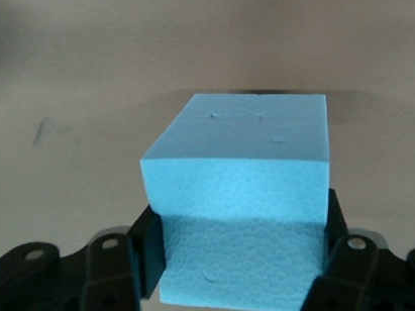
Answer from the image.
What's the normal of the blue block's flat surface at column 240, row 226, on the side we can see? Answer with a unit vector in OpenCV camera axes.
(-0.24, 0.40, -0.89)
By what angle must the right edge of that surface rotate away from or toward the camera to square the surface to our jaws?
Turn it 5 deg away from the camera
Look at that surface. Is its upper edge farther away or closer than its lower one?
Closer
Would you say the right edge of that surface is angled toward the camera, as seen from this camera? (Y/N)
Y
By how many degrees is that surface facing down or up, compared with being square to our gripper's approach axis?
7 deg down
